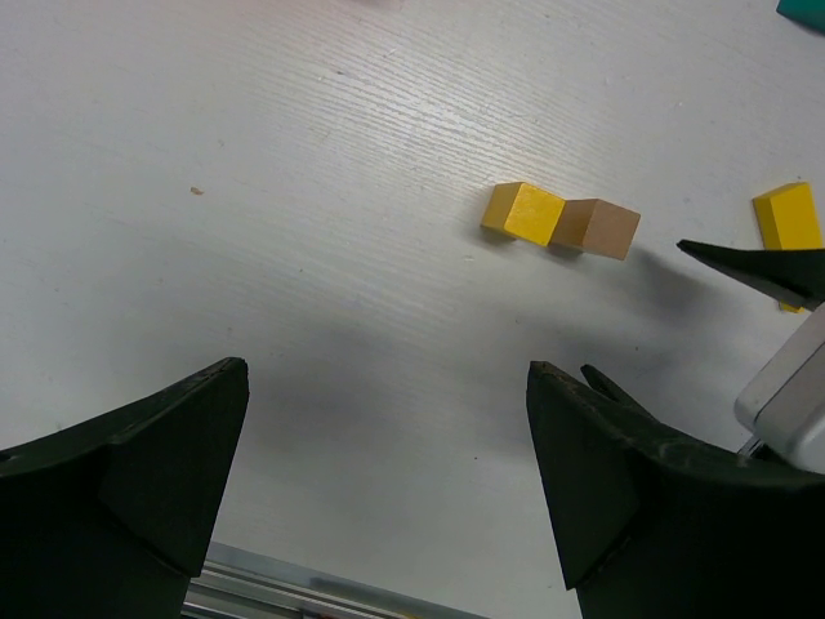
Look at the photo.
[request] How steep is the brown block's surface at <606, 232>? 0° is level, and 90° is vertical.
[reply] 1°
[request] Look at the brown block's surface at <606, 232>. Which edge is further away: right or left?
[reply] right
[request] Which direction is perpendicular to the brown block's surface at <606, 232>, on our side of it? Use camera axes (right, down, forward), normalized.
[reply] x=0.10, y=0.19, z=-0.98
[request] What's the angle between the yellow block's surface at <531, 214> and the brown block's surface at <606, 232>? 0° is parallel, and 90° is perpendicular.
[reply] 1°
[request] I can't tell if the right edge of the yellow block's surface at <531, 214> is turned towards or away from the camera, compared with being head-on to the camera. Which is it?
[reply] away
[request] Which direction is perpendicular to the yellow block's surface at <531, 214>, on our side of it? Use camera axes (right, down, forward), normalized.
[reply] x=0.11, y=0.20, z=-0.97
